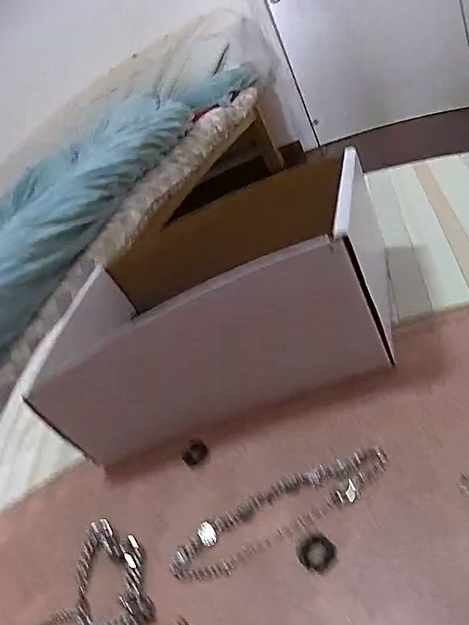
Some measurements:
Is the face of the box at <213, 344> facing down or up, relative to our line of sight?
down
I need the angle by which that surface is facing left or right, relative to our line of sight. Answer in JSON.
{"direction": "left", "degrees": 12}
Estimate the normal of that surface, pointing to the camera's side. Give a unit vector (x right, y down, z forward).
[-0.14, 0.58, -0.80]
